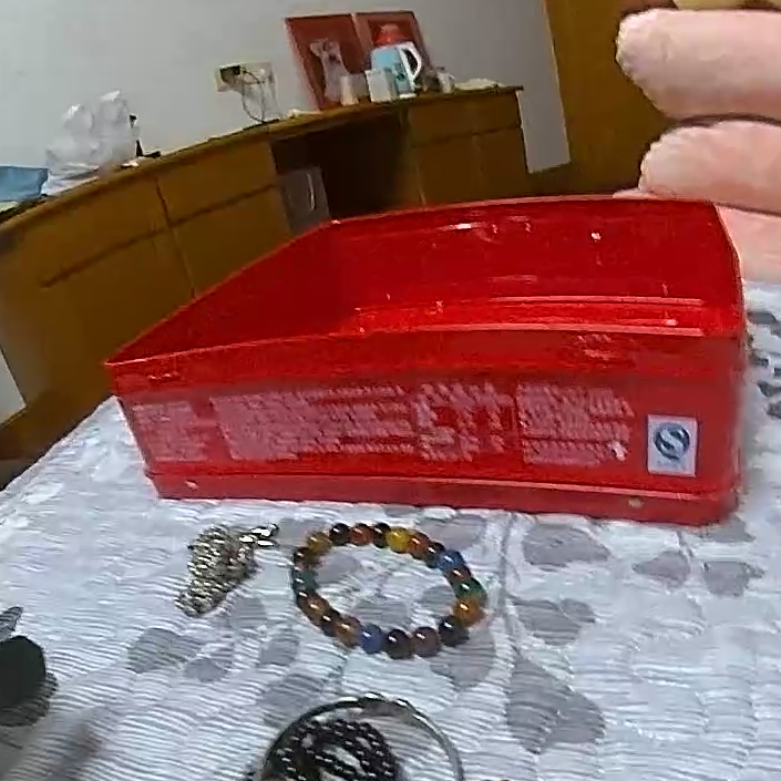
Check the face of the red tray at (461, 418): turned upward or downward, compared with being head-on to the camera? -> down
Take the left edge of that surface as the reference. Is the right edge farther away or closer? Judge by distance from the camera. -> closer
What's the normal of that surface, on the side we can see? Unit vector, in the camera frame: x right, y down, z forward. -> [-0.36, 0.44, -0.82]
